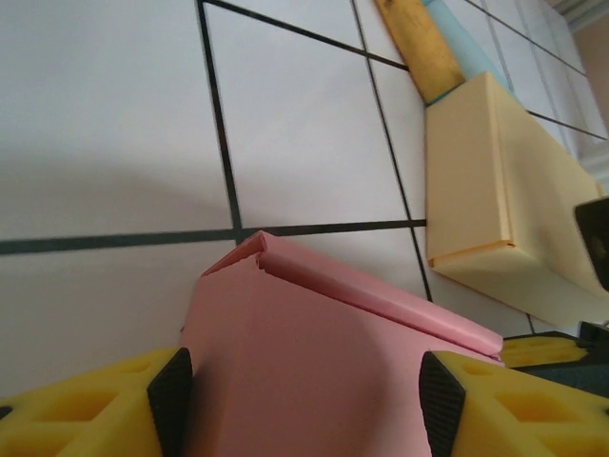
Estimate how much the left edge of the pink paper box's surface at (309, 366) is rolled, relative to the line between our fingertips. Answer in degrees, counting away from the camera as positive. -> -36
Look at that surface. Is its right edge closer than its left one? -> no
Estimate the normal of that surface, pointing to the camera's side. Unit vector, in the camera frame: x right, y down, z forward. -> (0.59, -0.27, -0.76)
